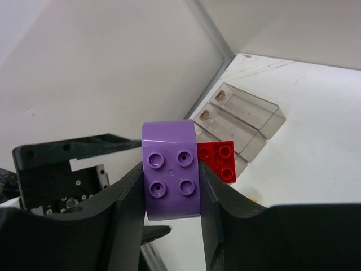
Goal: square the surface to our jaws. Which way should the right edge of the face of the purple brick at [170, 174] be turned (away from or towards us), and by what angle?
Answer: turn it towards us by 1°
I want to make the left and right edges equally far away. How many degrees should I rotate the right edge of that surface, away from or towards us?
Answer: turn it away from us by 2°
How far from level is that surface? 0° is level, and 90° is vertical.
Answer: 51°
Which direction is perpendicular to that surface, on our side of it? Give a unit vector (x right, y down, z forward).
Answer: x=0.00, y=-0.04, z=-1.00
